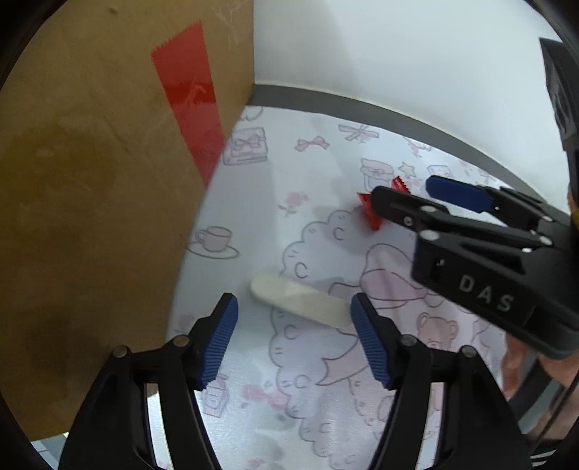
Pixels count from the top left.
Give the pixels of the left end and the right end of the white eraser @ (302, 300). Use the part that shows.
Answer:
(251, 280) and (352, 318)
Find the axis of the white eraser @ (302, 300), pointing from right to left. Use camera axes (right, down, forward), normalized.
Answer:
[-0.93, -0.34, 0.12]
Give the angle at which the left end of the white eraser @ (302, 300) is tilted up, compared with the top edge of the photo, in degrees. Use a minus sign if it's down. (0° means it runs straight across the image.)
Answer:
20
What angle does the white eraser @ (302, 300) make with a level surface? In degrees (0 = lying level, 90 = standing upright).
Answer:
2 degrees.
